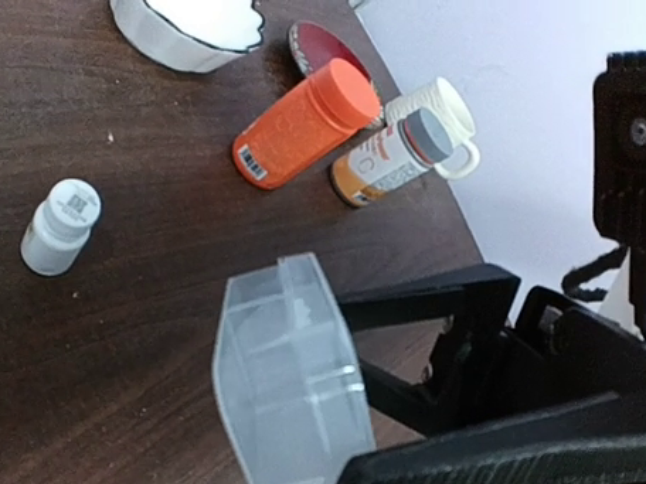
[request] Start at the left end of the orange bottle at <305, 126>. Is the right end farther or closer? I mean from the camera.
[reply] Closer.
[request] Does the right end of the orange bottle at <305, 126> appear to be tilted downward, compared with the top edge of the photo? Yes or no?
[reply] No.
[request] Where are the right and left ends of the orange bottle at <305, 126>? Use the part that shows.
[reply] <368, 80> and <244, 175>
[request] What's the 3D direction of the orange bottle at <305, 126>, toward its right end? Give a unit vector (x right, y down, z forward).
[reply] (0.72, -0.43, -0.55)
